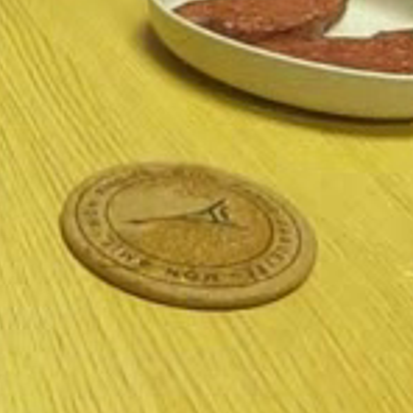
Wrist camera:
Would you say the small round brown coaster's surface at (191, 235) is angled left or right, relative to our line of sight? Right
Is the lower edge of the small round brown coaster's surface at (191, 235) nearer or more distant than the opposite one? Nearer
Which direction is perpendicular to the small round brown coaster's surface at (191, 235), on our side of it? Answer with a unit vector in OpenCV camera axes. (0.19, -0.83, -0.53)
